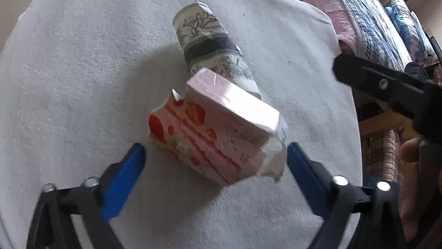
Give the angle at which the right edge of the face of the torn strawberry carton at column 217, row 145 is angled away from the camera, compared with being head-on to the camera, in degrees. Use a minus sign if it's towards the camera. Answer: 0
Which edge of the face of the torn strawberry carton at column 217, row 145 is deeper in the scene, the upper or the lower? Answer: Lower.
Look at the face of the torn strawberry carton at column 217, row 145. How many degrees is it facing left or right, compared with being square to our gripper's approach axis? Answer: Left by 1°.
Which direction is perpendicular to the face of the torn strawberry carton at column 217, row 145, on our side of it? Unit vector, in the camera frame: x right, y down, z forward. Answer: (0.03, 0.12, -0.99)
